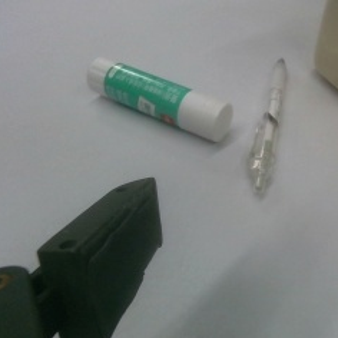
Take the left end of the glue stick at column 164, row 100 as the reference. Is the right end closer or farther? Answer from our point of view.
closer
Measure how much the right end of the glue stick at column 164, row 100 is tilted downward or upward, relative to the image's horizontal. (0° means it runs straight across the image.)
23° down
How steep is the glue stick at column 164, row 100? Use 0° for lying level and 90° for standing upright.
1°
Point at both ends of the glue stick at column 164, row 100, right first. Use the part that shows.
column 228, row 128 and column 89, row 68
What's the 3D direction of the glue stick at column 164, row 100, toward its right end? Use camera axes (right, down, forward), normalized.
(0.80, 0.40, -0.44)
